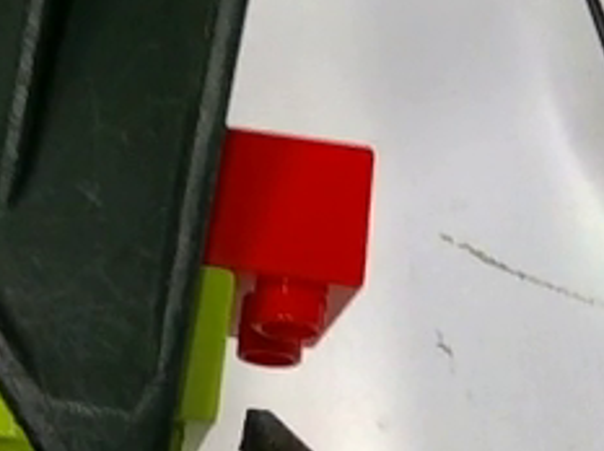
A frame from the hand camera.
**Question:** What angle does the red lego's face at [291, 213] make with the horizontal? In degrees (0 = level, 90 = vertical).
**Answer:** 33 degrees

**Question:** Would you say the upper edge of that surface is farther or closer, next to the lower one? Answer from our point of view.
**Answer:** farther

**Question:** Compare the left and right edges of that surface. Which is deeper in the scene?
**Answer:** right

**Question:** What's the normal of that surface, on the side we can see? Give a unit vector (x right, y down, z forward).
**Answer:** x=0.16, y=-0.26, z=-0.95

